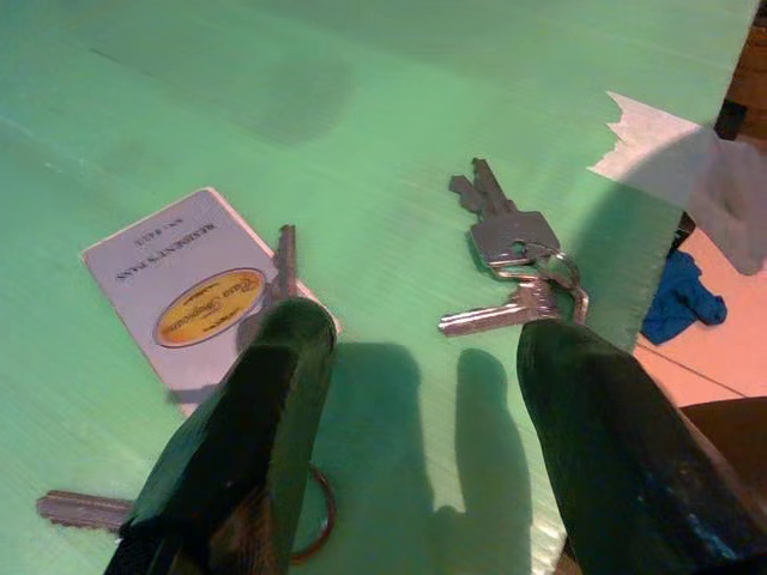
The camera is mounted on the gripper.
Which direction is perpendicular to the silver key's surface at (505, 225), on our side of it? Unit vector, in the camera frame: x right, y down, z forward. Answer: [-0.10, -0.62, -0.78]
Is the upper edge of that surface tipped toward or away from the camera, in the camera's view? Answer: Away.
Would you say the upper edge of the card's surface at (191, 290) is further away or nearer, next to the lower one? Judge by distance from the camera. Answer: Further away.
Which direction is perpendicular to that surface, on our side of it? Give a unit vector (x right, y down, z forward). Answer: [-0.04, -0.53, -0.84]
